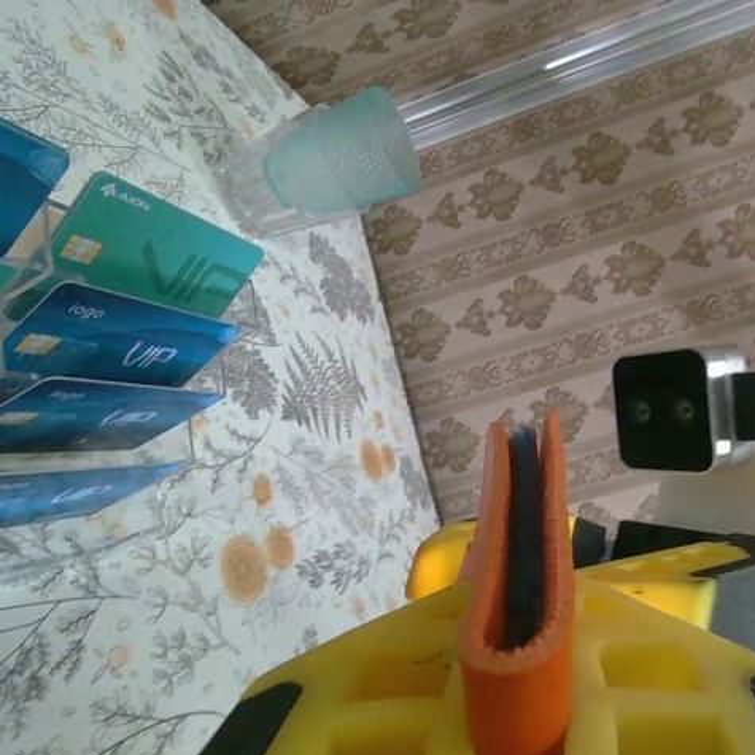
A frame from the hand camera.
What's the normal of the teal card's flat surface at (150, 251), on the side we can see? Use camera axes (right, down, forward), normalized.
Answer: x=0.72, y=0.58, z=-0.37
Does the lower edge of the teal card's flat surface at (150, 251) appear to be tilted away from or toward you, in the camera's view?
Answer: Away from me
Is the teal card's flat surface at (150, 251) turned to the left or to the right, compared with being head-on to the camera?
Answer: To the right
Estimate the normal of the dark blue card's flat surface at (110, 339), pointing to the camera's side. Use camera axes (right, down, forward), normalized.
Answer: x=0.59, y=0.74, z=-0.32
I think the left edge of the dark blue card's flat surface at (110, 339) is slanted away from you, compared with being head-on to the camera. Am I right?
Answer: No
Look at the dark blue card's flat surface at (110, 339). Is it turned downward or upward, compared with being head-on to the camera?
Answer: Downward
